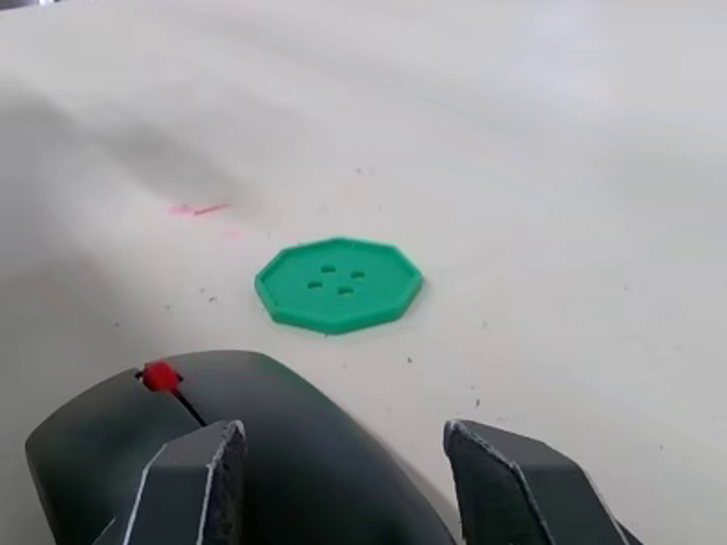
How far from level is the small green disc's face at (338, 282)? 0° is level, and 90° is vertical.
2 degrees
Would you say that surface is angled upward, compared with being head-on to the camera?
yes
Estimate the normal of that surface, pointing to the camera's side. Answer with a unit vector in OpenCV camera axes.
(-0.04, -0.84, -0.54)
